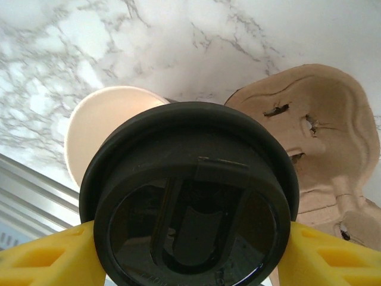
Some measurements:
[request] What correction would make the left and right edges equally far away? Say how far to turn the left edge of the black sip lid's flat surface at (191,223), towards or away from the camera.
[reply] turn it away from the camera by 4°
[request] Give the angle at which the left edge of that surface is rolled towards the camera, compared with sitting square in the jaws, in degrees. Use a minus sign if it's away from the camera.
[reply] 3
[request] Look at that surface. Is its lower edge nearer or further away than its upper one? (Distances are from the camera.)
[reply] further away
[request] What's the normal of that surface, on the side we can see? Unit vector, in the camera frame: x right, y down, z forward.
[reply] [0.04, 0.35, -0.94]
